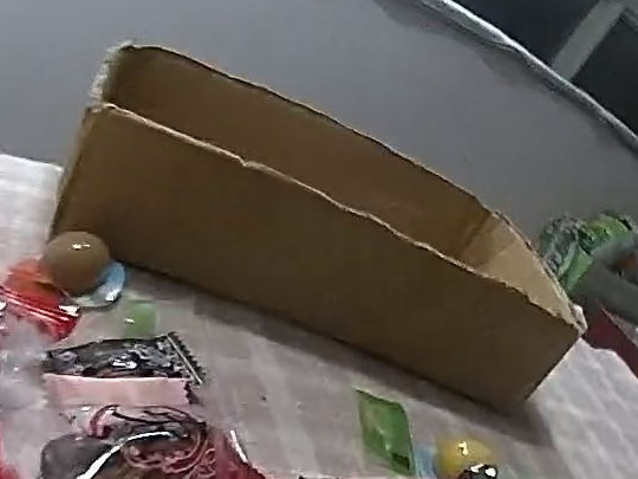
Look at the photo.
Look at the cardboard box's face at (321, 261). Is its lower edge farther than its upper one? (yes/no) Yes
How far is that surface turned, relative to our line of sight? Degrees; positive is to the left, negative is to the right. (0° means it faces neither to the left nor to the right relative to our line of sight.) -6
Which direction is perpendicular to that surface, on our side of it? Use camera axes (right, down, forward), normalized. x=0.09, y=0.49, z=-0.87
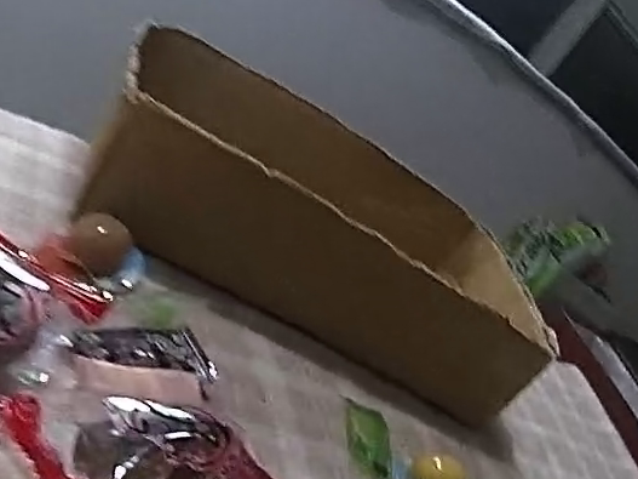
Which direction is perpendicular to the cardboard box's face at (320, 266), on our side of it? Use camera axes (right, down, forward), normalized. x=0.07, y=0.53, z=-0.85
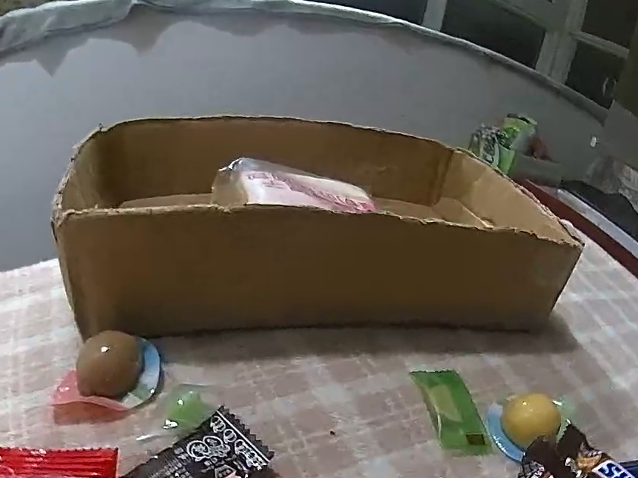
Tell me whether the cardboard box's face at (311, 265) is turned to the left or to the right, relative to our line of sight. To the right
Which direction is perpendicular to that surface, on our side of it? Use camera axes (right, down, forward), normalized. x=0.24, y=0.54, z=-0.81
